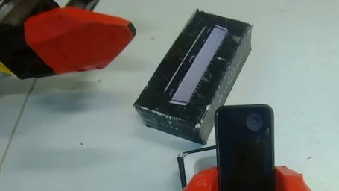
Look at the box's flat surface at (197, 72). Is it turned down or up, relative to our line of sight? up
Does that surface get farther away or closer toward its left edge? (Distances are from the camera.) farther away
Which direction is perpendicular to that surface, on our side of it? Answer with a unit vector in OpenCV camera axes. (-0.25, -0.62, -0.74)
